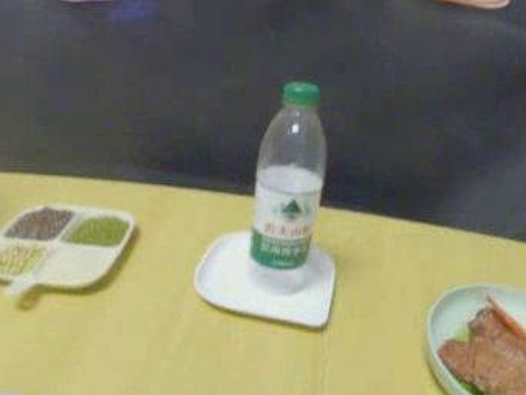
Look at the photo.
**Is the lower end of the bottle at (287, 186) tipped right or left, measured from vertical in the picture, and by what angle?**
Left by 7 deg

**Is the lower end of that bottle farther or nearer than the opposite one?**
Farther

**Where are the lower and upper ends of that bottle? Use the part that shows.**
(273, 291) and (301, 82)

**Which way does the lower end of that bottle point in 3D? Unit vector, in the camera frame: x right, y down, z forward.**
x=-0.09, y=0.95, z=0.30

